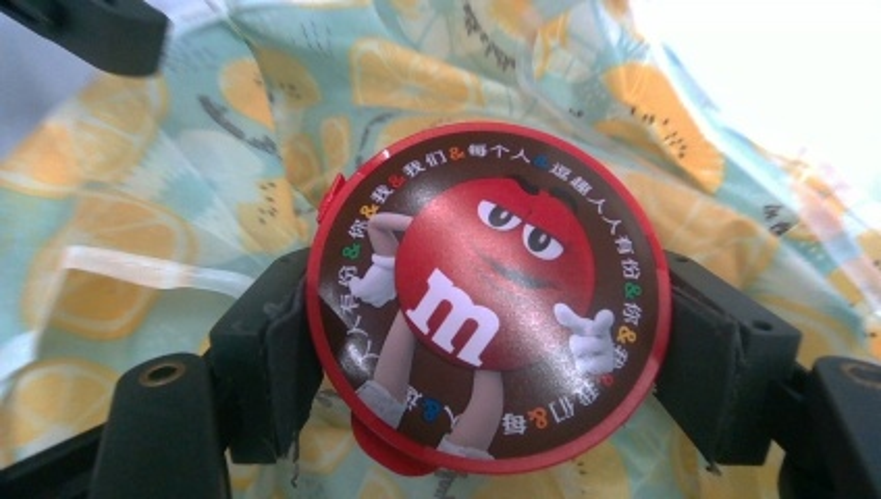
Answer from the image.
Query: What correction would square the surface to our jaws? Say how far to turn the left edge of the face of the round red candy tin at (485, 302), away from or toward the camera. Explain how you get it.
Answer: Normal (right, down, forward): x=0.01, y=-0.27, z=-0.96
Line between the fingertips: x=1.00, y=0.01, z=0.01
Result: 0 deg.
